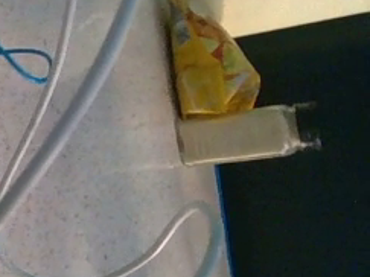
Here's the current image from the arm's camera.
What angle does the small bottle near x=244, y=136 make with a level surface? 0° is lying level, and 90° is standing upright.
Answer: 88 deg
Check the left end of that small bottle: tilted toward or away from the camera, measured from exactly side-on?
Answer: away from the camera
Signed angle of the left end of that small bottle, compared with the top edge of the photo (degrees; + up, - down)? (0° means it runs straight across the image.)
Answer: -10
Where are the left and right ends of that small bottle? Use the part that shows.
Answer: x=179, y=147 and x=317, y=124
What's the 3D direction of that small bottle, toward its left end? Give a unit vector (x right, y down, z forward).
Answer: (-0.95, 0.18, 0.24)
